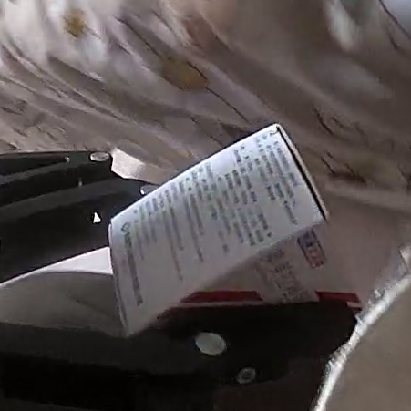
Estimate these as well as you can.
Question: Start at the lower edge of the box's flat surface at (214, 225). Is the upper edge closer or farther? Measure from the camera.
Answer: farther

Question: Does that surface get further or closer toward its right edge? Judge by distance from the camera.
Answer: closer

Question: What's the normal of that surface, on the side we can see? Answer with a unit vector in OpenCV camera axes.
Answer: (-0.43, -0.63, -0.65)

